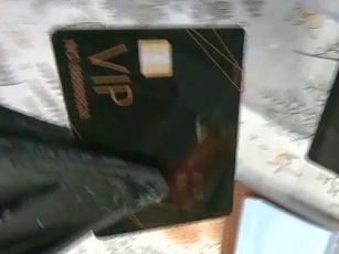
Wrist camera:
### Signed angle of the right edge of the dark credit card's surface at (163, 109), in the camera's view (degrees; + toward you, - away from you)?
-5

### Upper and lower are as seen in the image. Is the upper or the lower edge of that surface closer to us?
upper

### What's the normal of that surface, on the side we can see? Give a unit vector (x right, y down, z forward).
[0.08, 0.56, -0.83]

